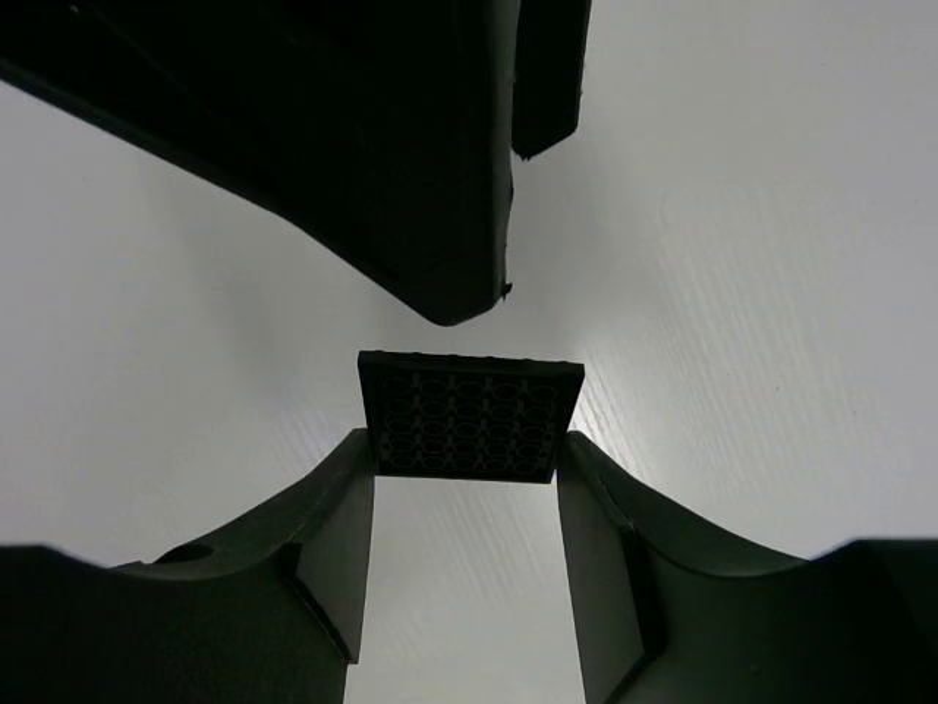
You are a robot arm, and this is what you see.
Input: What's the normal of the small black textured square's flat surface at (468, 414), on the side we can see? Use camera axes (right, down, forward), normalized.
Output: x=0.00, y=0.72, z=-0.70
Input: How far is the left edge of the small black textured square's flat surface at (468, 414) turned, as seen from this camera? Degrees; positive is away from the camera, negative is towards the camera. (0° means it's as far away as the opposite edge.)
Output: 0
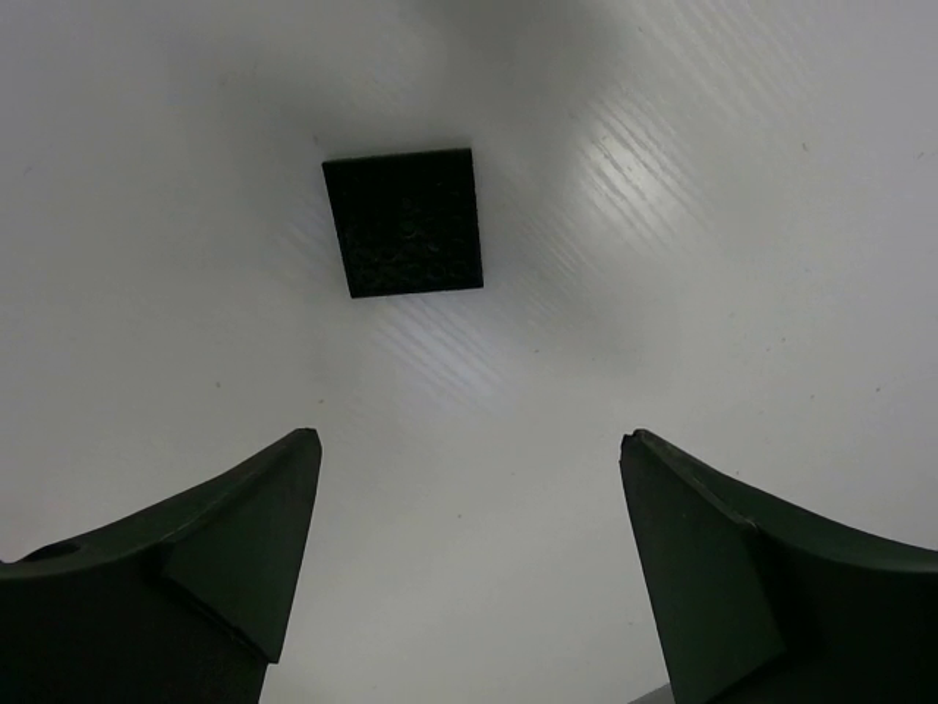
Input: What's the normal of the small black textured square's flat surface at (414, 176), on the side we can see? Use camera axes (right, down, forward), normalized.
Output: x=-0.02, y=0.51, z=-0.86
